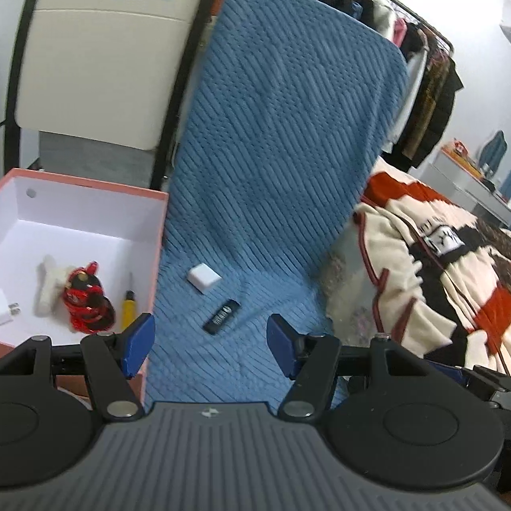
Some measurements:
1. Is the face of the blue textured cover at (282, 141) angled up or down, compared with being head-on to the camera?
Down
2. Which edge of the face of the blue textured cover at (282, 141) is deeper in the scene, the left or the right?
Right
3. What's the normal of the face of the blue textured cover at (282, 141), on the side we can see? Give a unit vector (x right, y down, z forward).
(0.16, 0.57, -0.80)
